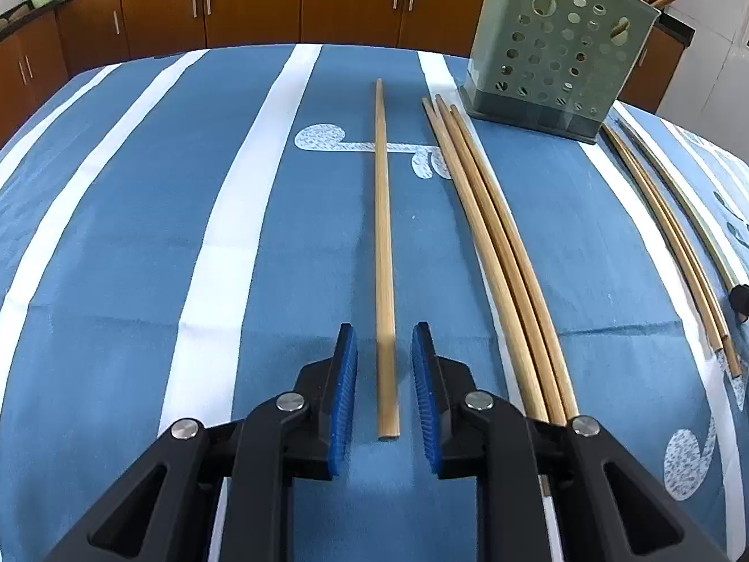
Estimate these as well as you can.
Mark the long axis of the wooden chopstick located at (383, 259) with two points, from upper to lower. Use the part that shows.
(379, 79) and (388, 438)
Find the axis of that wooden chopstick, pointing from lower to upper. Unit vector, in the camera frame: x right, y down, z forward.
(0.00, -0.84, 0.55)
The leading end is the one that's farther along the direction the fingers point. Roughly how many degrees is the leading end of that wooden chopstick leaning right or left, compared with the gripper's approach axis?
1 degree left.
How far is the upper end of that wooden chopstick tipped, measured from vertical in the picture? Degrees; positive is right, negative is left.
-1
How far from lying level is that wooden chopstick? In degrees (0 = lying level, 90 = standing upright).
1 degree.
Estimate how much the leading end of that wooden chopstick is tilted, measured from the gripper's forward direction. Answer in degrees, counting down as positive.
-36
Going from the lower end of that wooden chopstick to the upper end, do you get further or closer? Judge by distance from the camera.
Further.
